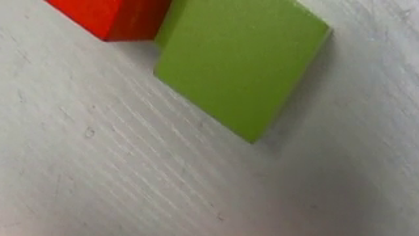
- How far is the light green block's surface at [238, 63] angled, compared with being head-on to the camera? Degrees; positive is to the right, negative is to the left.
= -11
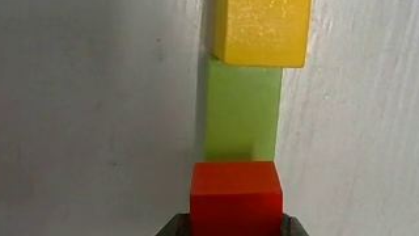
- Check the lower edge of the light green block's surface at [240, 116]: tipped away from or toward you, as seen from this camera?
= Away
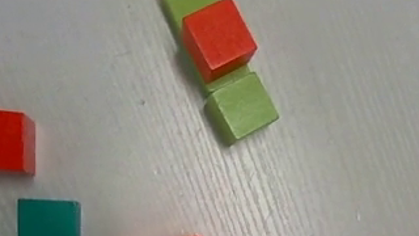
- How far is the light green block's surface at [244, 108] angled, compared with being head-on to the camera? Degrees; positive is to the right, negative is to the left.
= 9
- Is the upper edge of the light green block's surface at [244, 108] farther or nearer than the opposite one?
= Farther
